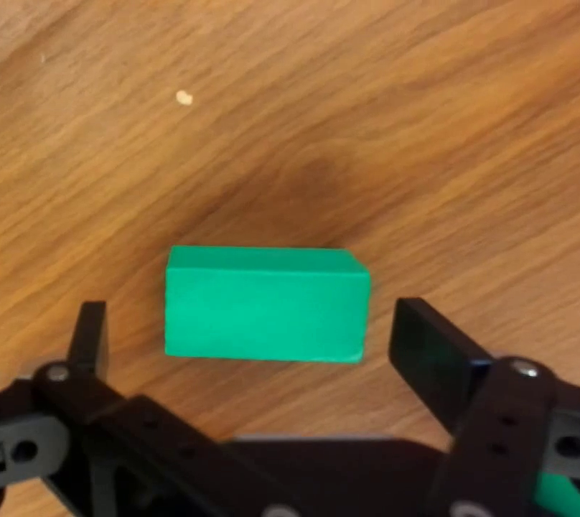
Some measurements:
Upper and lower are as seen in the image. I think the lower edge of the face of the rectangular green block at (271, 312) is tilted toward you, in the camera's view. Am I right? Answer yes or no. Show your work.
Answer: Normal (right, down, forward): x=0.12, y=0.23, z=-0.97
Result: No
